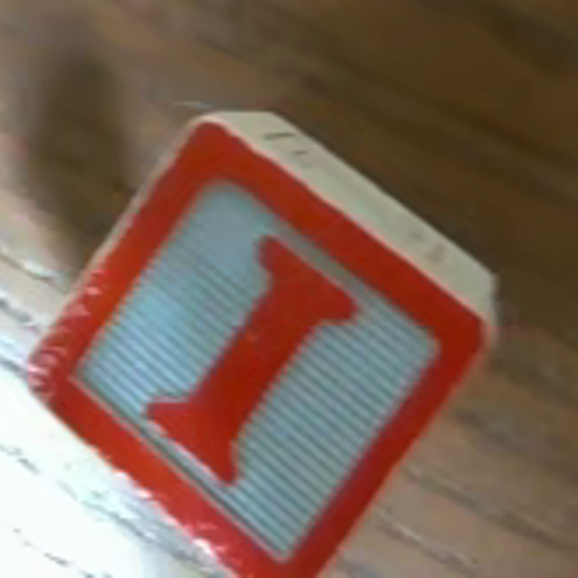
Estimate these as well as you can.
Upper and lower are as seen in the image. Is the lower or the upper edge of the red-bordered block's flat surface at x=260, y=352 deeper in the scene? The lower edge.
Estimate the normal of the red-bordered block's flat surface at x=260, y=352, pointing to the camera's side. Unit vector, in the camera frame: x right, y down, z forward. x=-0.17, y=0.15, z=-0.97
